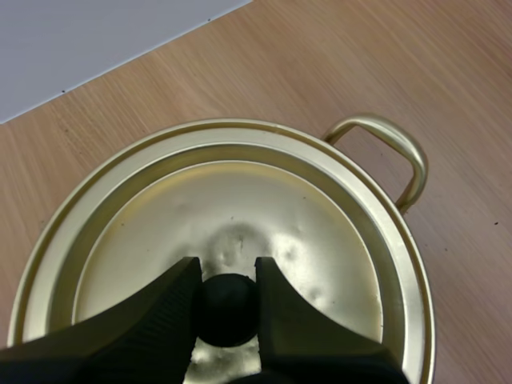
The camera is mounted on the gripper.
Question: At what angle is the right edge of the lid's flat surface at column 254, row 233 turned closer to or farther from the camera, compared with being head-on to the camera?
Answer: 2 deg closer

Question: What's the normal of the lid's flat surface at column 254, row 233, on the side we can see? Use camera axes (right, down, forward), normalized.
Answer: x=-0.02, y=-0.26, z=-0.96

